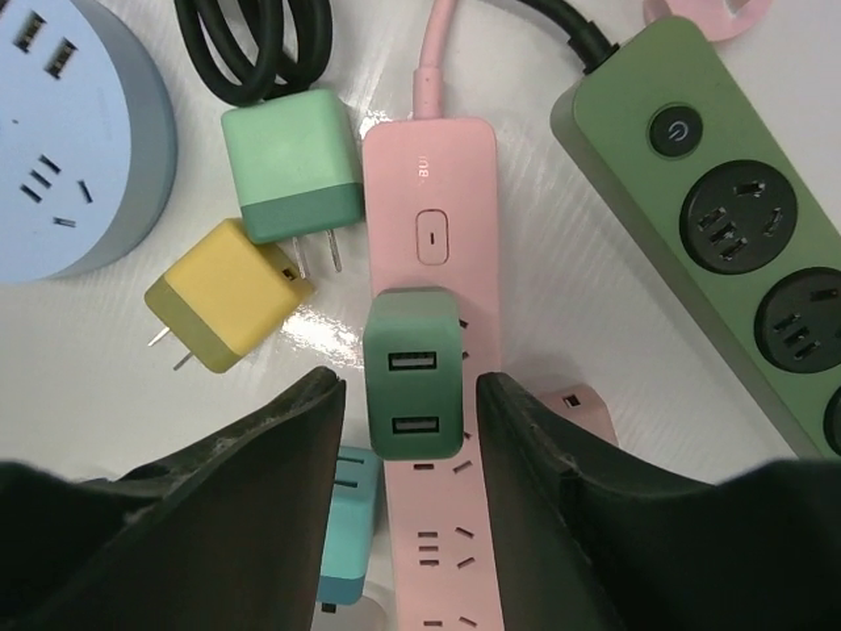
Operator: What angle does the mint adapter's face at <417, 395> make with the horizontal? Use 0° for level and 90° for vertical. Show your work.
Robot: Normal (right, down, forward): x=-0.01, y=0.21, z=-0.98
Up: x=-0.03, y=0.23, z=-0.97
Result: 2°.
